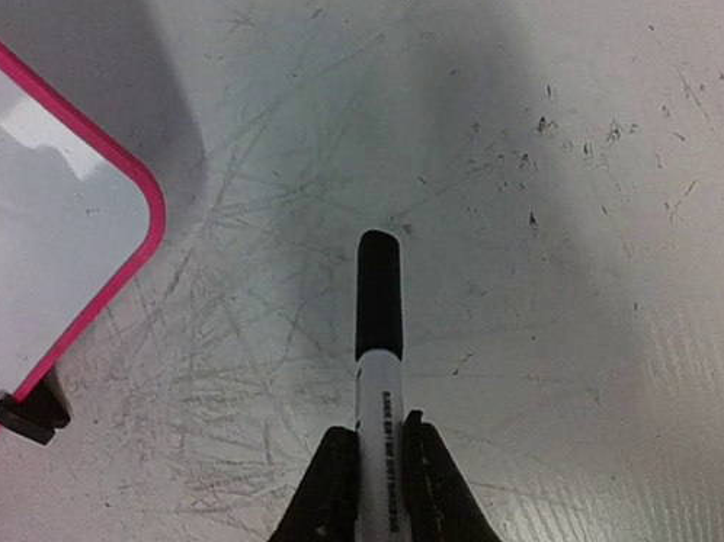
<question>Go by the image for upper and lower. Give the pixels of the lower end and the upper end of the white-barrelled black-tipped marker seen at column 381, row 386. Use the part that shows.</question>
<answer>column 381, row 541 and column 380, row 231</answer>
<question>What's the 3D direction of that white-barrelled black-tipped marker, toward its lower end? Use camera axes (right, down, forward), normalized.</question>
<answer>x=-0.03, y=0.62, z=-0.79</answer>
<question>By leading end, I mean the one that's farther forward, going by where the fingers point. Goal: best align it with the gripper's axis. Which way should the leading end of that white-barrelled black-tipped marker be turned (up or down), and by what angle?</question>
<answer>turn it down by 3°</answer>
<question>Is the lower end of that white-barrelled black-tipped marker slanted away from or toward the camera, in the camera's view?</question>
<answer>toward the camera</answer>
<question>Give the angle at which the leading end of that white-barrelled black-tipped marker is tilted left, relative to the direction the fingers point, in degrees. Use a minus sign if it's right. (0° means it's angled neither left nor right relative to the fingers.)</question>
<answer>0</answer>
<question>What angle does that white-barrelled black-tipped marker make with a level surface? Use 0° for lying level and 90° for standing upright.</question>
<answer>49°</answer>
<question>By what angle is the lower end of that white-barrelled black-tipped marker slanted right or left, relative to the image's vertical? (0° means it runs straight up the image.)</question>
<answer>0°</answer>
